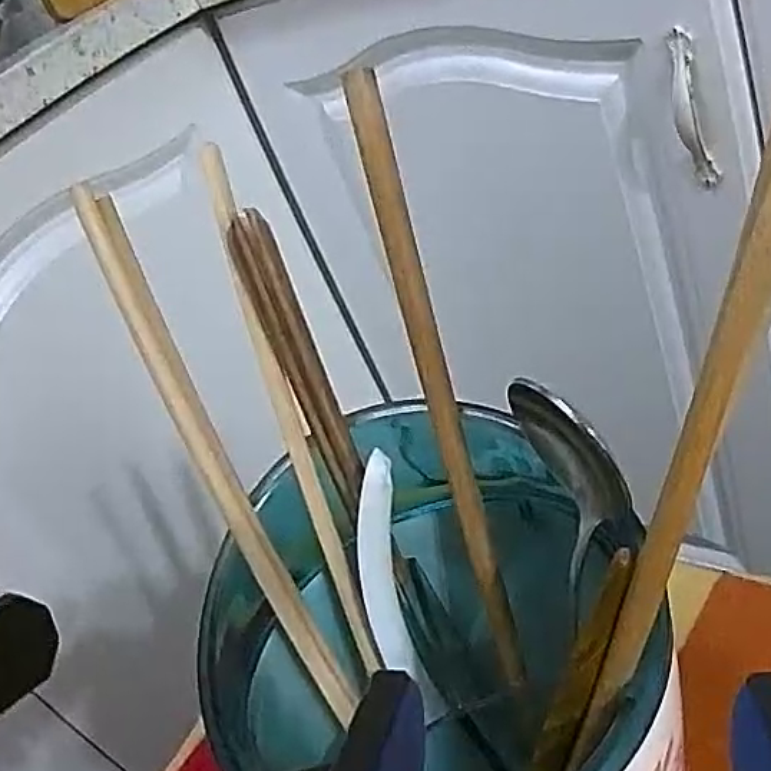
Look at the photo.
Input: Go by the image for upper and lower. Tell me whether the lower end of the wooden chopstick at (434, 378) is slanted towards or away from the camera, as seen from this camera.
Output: Away
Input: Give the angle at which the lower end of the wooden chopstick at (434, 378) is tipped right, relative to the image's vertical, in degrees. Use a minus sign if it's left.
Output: 15
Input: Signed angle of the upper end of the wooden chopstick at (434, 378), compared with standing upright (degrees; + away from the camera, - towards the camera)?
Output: 24
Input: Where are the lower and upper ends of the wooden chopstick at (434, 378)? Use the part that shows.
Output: (520, 689) and (357, 66)
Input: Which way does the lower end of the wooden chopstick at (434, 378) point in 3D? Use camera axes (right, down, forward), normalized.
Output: [0.26, 0.95, 0.15]
